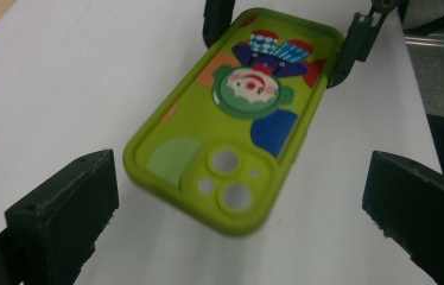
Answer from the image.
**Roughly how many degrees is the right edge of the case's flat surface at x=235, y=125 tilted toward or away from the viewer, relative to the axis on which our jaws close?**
toward the viewer by 1°

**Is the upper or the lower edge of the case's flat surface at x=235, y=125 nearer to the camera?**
the lower edge

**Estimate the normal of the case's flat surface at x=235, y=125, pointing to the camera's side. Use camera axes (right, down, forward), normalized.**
(-0.01, -0.53, -0.85)

